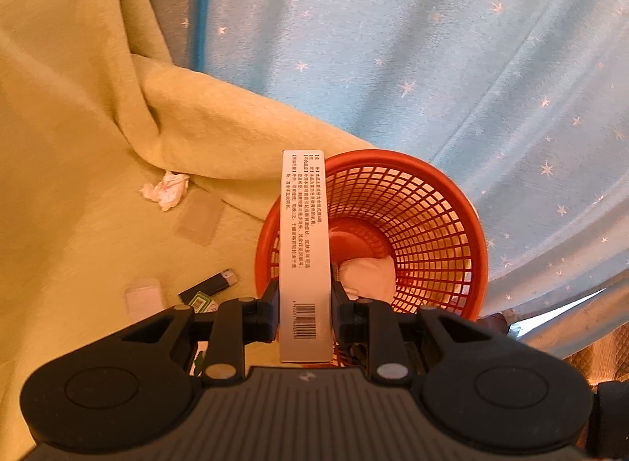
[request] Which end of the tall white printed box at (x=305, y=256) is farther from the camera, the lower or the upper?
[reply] the upper end
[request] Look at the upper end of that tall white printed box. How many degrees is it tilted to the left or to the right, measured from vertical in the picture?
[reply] 0°
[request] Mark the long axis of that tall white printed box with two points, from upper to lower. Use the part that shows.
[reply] (x=306, y=149) and (x=305, y=363)
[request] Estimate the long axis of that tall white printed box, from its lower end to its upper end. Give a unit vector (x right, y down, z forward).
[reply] x=0.00, y=-0.95, z=0.32
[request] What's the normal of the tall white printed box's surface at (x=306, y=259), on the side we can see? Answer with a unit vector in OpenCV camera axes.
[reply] x=0.03, y=-0.32, z=-0.95
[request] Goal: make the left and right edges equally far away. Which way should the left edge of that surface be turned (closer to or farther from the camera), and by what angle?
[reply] 0°
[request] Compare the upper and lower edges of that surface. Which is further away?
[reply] the upper edge
